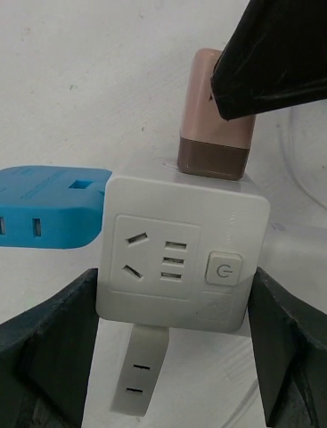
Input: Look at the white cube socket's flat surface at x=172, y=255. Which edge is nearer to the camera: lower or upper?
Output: Upper.
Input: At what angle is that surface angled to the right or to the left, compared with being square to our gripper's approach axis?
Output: Right by 2 degrees.
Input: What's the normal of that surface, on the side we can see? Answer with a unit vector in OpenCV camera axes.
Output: [-0.05, 0.30, -0.95]
